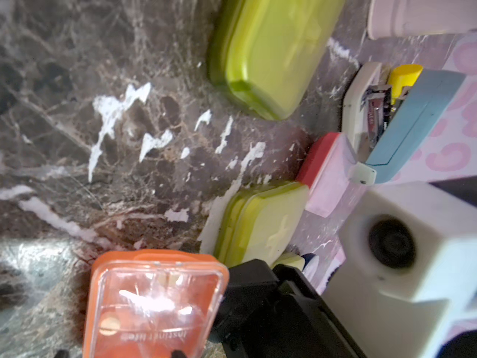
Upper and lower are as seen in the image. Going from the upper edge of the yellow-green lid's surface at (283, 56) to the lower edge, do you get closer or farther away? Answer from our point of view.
Farther away
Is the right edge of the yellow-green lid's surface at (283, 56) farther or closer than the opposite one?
Farther
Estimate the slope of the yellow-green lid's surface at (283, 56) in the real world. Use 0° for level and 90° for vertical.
4°
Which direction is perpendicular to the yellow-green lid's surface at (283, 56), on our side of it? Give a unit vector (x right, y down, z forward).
(0.81, 0.32, -0.49)
